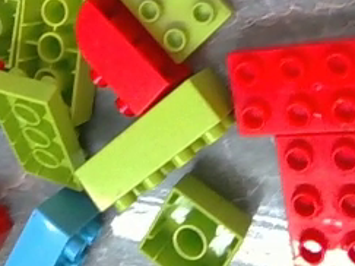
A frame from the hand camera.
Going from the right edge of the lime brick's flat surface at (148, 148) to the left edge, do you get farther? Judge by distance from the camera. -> yes
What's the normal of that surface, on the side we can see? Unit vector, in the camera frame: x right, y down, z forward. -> (-0.28, 0.28, -0.92)
